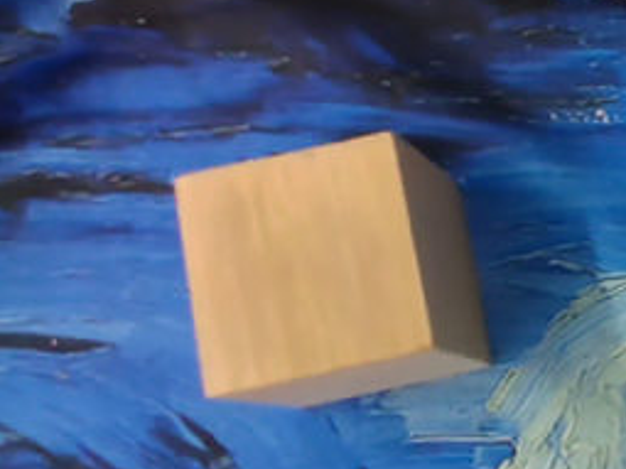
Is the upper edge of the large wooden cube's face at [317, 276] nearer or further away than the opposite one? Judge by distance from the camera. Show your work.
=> Normal (right, down, forward): [-0.37, -0.19, -0.91]
Result: further away
